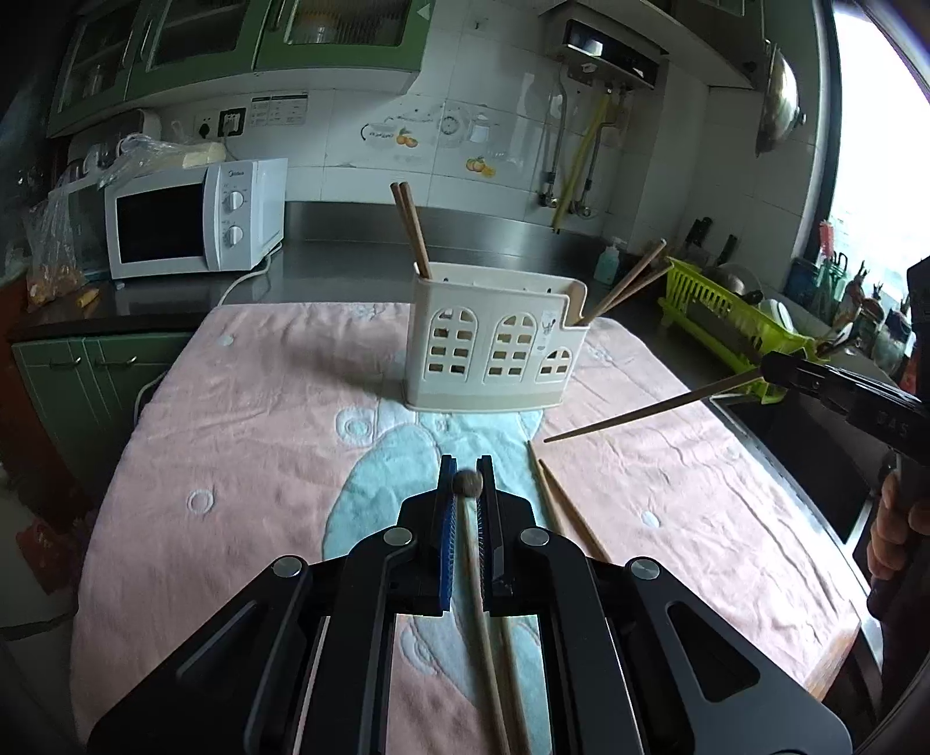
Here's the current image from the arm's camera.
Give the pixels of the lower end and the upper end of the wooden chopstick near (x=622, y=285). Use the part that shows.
(x=579, y=330) and (x=665, y=240)

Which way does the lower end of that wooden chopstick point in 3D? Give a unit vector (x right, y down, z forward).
x=-0.34, y=0.47, z=0.82

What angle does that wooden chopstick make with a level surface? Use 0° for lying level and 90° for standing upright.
63 degrees.

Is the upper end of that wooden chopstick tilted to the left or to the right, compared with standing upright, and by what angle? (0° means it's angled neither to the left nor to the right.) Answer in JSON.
{"direction": "right", "degrees": 22}

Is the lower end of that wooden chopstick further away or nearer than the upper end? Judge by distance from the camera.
Further away.

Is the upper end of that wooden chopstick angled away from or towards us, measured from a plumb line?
Towards.

